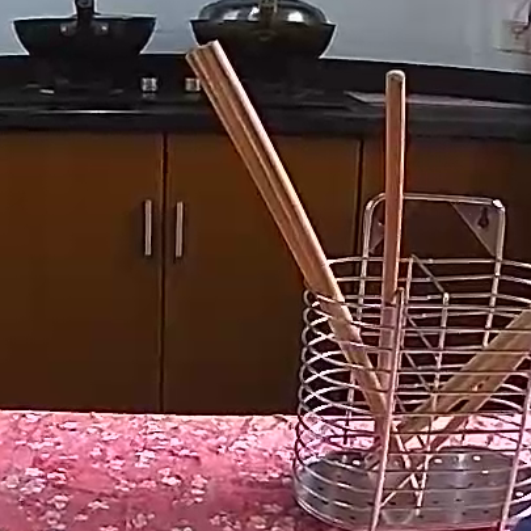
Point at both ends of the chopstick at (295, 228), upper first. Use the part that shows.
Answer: (200, 43) and (384, 415)
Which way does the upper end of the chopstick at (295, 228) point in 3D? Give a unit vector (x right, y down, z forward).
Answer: (-0.43, -0.83, -0.36)
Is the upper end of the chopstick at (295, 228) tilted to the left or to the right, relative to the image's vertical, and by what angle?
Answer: Left by 26°
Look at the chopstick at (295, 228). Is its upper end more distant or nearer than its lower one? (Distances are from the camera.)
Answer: Nearer
